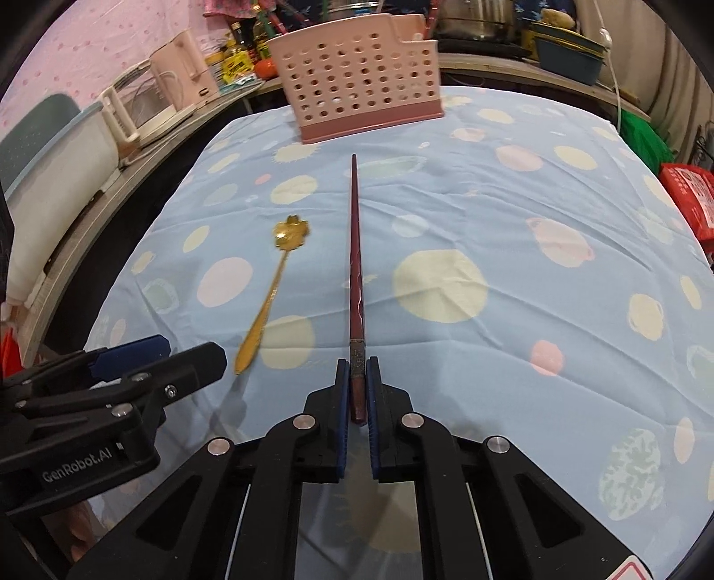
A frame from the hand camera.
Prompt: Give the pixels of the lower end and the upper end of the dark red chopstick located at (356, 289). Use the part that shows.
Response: (359, 424) and (353, 155)

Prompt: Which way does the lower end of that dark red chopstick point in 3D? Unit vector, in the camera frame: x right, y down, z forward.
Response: [0.02, 0.80, -0.60]

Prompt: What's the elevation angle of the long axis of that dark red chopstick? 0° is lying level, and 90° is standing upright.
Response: 1 degree

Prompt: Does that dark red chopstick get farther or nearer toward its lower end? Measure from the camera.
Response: nearer

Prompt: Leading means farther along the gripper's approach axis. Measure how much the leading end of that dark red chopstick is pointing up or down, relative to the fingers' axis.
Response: 40 degrees up

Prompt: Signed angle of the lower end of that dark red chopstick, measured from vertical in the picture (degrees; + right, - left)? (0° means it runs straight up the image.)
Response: 1

